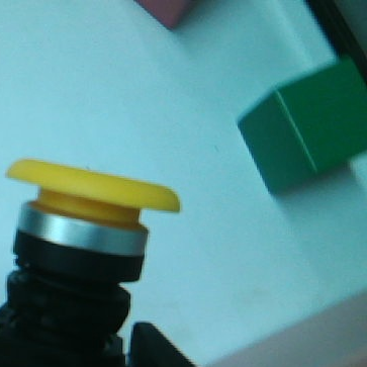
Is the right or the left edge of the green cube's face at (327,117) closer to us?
the left edge
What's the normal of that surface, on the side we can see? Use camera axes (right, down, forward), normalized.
x=0.34, y=-0.16, z=-0.93
